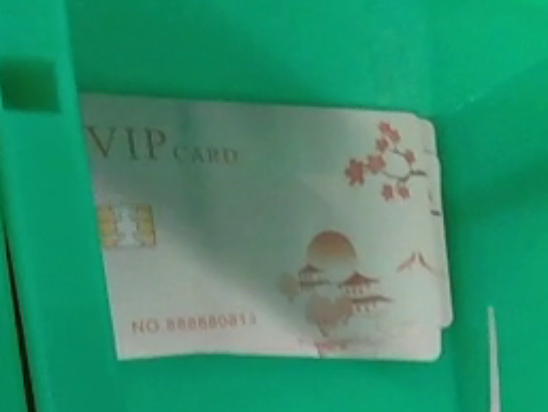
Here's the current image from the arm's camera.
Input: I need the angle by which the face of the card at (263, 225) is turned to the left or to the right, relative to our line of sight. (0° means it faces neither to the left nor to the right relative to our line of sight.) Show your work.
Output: Normal (right, down, forward): x=0.31, y=-0.18, z=-0.93
Result: right by 18°
